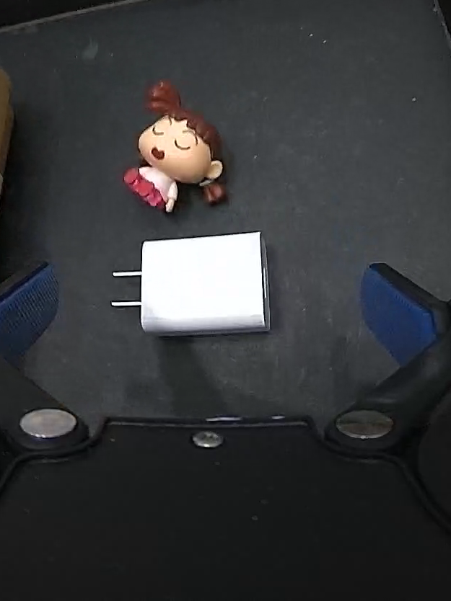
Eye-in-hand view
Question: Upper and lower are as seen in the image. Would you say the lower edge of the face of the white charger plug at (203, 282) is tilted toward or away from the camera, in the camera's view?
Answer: Toward

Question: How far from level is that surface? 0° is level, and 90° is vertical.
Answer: 3°

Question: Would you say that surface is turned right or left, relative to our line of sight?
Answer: Left

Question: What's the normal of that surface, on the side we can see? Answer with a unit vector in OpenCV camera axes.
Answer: (-0.13, -0.14, -0.98)

